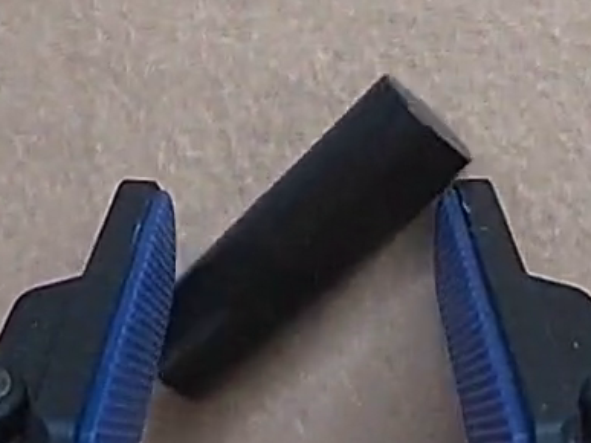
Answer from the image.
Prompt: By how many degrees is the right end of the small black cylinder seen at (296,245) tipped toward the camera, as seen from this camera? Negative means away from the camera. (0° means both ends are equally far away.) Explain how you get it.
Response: Ends: right (431,111); left (157,375)
Axis, left to right (right, down, forward): x=0.69, y=-0.68, z=-0.24
Result: 15

